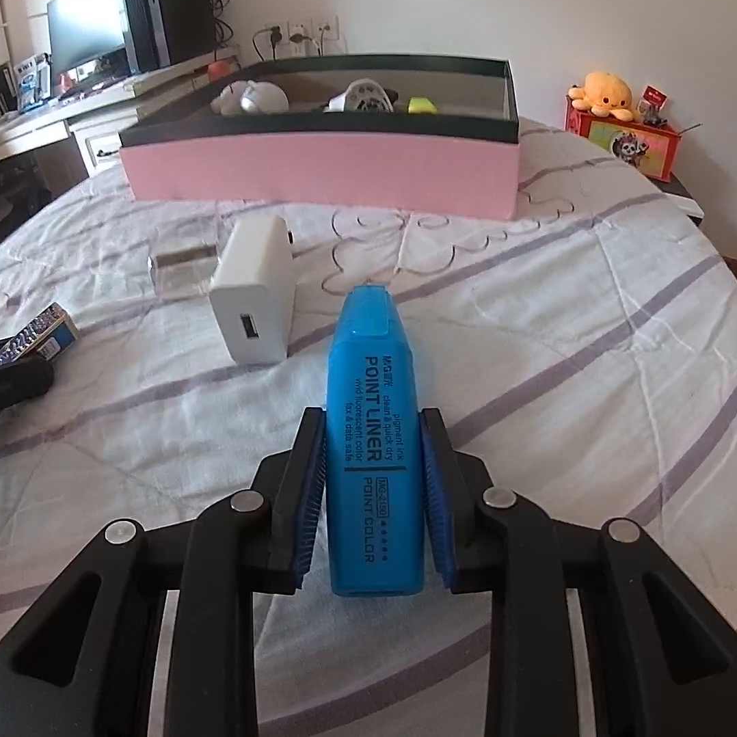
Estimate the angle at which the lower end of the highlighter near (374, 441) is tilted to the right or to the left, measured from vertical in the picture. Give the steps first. Ends: lower (379, 596); upper (370, 285)
Result: Right by 2°.
